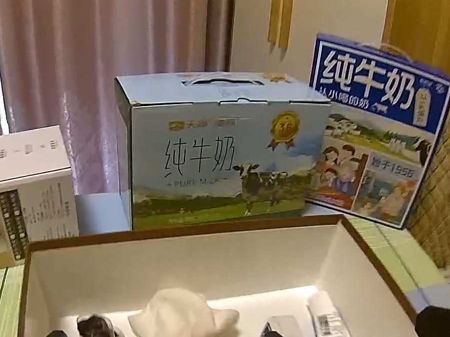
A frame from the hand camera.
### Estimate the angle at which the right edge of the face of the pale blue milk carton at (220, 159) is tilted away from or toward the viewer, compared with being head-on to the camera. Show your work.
Normal (right, down, forward): (0.38, 0.49, -0.78)
Result: away by 25 deg

